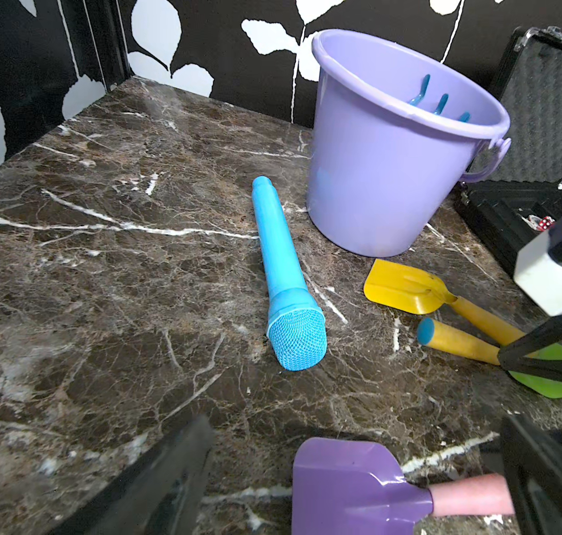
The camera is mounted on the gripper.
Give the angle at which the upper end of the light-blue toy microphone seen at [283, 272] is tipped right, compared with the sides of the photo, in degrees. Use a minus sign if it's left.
-14
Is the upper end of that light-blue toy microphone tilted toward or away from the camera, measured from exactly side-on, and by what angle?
47° away
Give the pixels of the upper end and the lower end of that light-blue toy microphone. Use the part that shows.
[259, 176] and [307, 368]
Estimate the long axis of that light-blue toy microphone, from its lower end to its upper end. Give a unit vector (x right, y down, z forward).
[-0.18, -0.70, 0.69]
